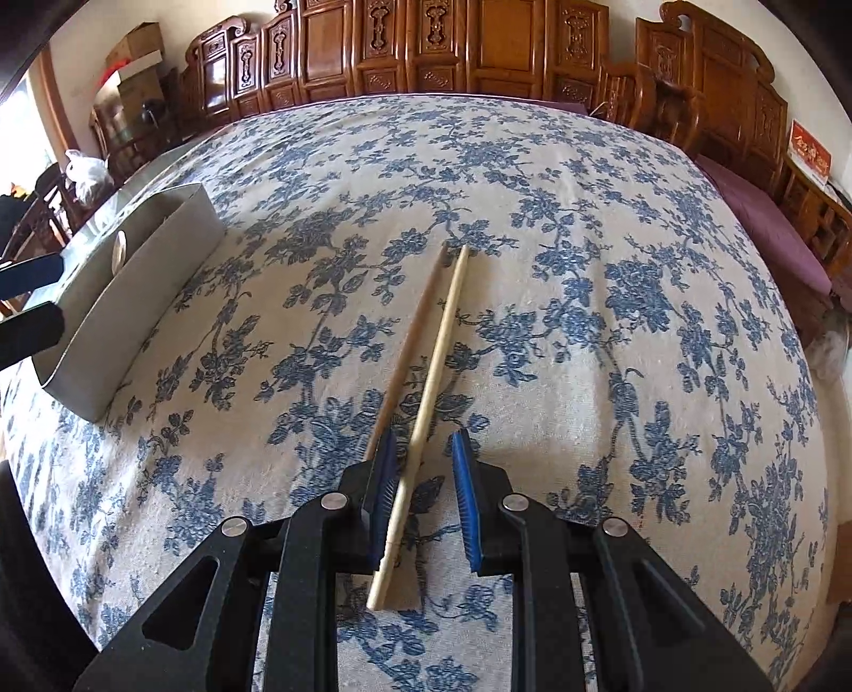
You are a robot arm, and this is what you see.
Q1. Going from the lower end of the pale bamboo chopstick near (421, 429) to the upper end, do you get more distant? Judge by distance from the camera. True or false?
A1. True

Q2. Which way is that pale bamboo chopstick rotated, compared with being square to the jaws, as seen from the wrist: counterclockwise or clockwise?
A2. Clockwise

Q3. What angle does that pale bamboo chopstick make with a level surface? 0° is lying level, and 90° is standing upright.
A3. 1 deg

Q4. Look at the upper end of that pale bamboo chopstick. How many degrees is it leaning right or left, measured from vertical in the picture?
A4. Right by 14 deg

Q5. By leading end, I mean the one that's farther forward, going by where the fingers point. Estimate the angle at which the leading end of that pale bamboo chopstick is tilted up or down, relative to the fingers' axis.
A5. Up by 45 deg

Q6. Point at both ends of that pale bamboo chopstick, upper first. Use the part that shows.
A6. (465, 245) and (374, 610)

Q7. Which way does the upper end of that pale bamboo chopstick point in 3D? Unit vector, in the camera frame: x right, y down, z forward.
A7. x=0.22, y=-0.82, z=0.53

